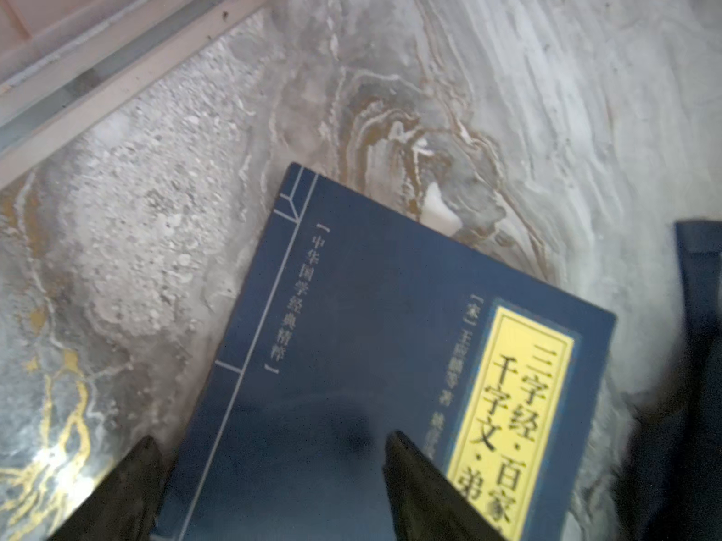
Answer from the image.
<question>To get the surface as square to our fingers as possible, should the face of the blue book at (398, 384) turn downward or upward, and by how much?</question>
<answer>turn it 33 degrees down</answer>
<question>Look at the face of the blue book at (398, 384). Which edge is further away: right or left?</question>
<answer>right</answer>
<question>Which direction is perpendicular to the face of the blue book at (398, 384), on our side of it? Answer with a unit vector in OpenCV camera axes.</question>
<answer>[0.37, -0.11, -0.92]</answer>
